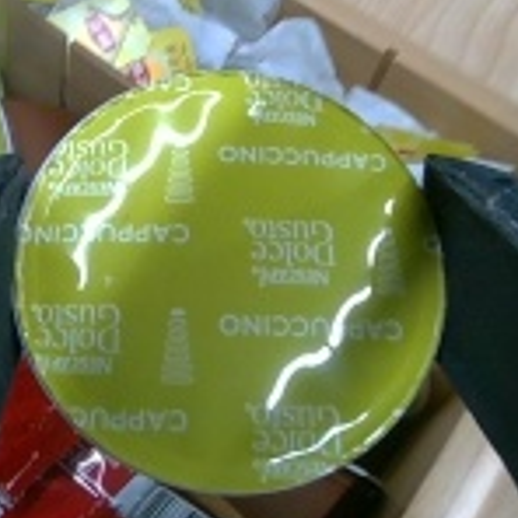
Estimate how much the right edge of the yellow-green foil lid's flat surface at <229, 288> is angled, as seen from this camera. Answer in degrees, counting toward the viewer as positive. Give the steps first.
Normal (right, down, forward): [0.17, -0.11, -0.98]
Result: -8

